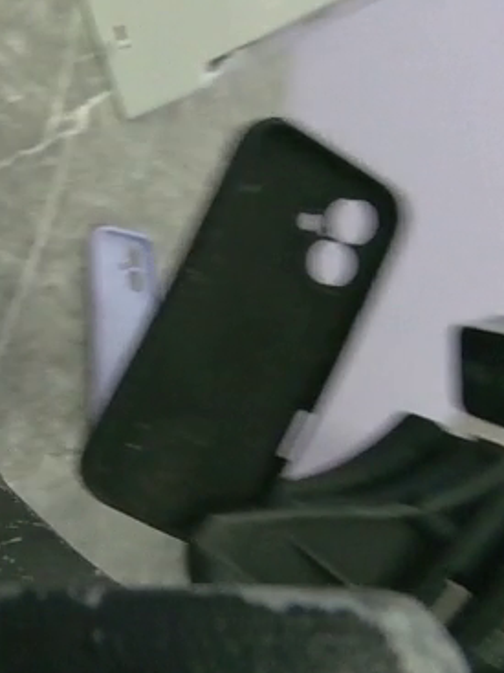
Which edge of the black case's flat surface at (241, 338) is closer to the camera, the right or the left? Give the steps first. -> Normal (right, down, forward): [0.52, 0.13, -0.85]
Result: Left
